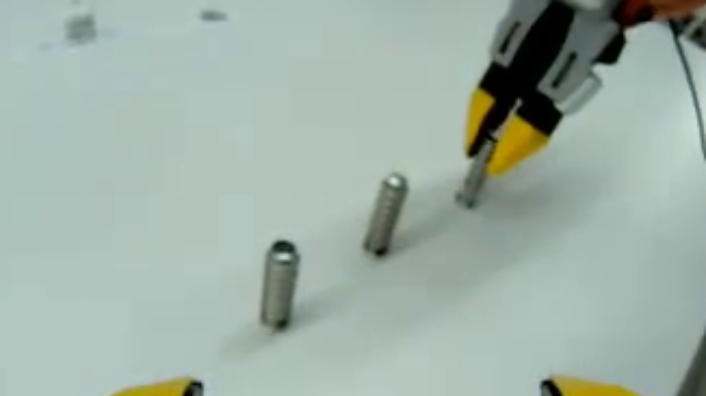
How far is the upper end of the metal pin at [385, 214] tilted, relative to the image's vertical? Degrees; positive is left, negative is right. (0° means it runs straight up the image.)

-18

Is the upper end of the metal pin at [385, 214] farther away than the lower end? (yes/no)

no

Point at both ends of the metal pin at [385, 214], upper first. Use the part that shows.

[398, 174] and [372, 254]

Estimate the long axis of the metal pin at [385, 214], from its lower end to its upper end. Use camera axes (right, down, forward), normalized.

[0.19, -0.74, -0.64]

